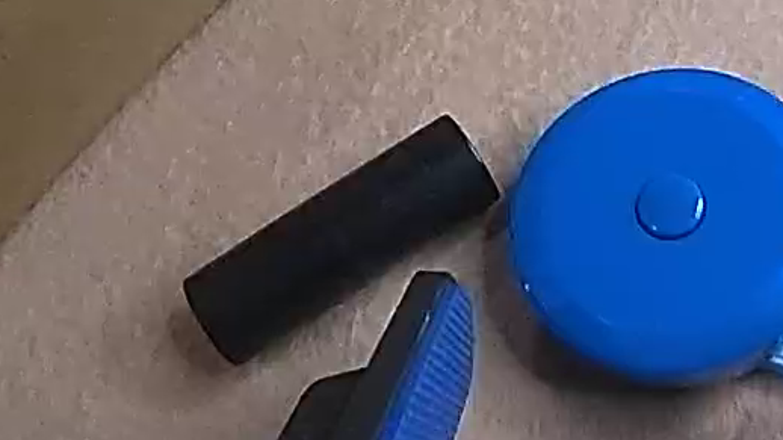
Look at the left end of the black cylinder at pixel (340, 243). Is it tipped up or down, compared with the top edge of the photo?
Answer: Down.
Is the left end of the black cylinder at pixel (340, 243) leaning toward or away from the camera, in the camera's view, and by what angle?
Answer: Away by 4°.
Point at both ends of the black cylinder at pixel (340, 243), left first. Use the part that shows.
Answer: (203, 334) and (478, 152)
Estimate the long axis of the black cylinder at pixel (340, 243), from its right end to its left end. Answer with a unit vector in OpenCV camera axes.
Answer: x=-0.83, y=0.55, z=0.00
